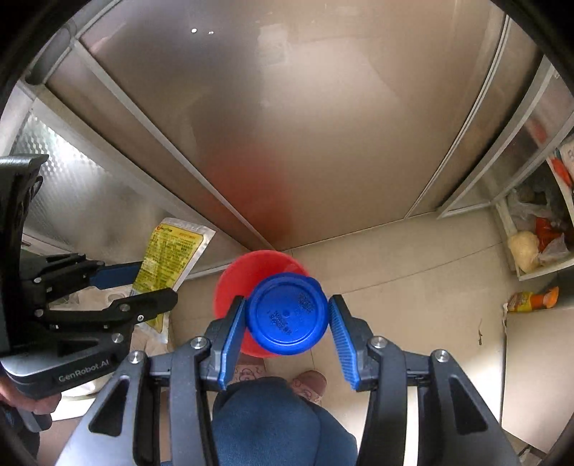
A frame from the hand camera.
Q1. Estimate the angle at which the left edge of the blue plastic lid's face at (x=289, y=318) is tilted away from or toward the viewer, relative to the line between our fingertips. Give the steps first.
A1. Normal (right, down, forward): x=-0.11, y=-0.43, z=-0.90
Line between the fingertips: x=1.00, y=0.00, z=-0.01
Result: Away from the viewer by 6 deg.

